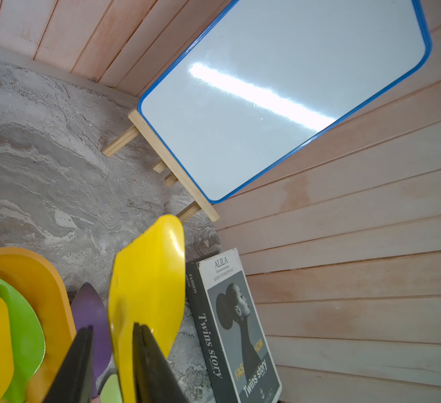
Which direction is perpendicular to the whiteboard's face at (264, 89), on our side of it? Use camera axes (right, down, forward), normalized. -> x=0.31, y=0.49, z=-0.81
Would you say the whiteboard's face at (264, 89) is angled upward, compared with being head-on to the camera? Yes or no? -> No.
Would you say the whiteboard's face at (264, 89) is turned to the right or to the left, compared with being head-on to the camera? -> Right.
